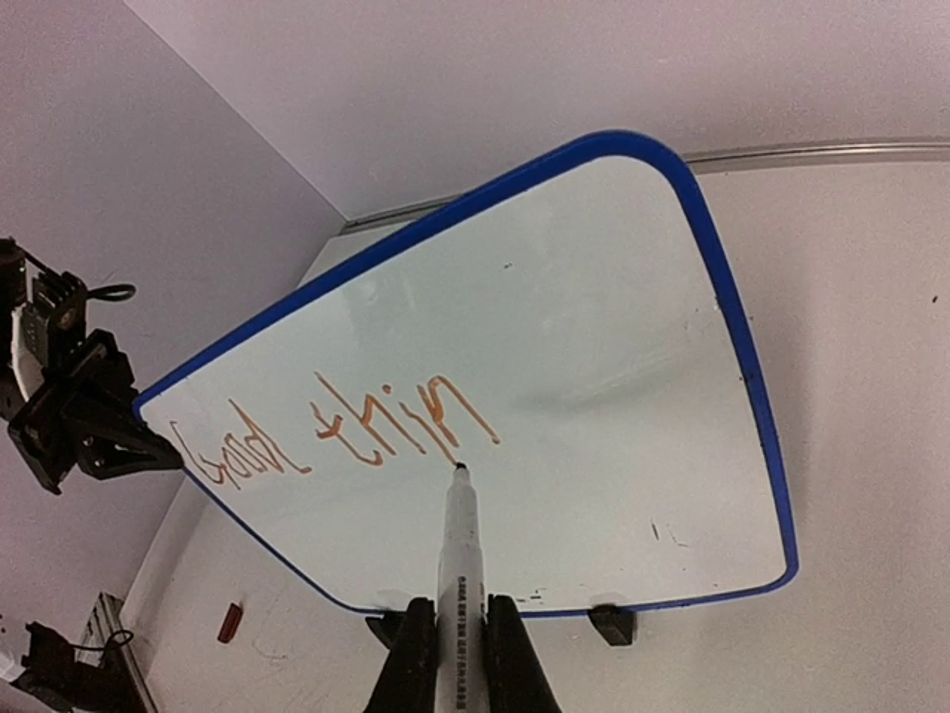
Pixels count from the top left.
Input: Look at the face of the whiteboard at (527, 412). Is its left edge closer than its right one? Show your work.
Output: Normal (right, down, forward): [-0.26, 0.58, -0.77]
Result: No.
